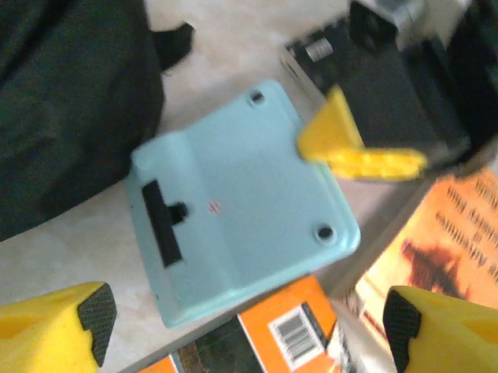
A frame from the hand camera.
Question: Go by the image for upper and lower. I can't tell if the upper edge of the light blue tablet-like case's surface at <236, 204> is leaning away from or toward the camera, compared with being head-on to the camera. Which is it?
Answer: away

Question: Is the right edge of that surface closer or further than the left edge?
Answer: closer

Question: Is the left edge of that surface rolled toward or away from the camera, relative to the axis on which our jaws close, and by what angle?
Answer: 13° away

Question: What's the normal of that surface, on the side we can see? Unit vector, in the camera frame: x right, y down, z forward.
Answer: (-0.23, -0.28, -0.93)

